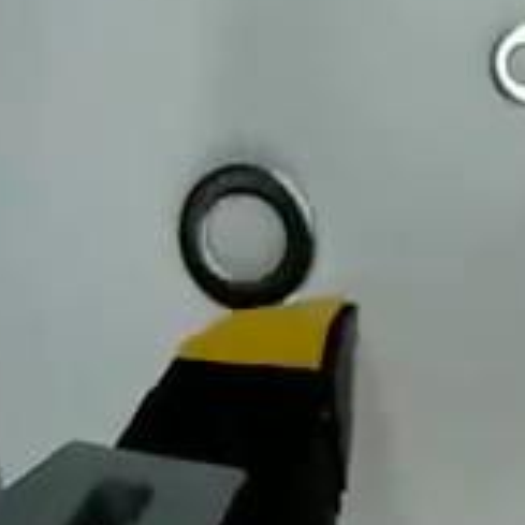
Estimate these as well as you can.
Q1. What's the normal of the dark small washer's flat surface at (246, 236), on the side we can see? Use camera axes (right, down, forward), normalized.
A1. (-0.34, 0.08, -0.94)

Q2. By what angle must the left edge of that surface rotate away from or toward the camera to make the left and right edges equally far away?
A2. turn it toward the camera by 21°

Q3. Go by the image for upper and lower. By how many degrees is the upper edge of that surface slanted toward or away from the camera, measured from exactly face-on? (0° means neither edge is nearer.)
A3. toward by 2°

